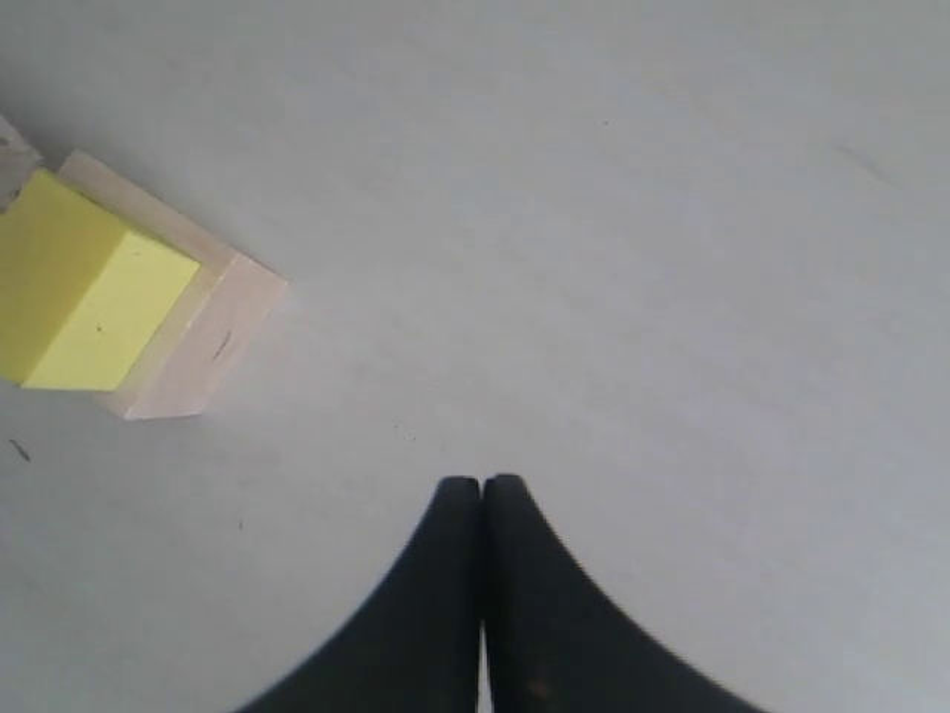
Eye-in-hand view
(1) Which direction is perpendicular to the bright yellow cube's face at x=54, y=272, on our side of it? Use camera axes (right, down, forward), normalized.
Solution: [0.00, -0.07, -1.00]
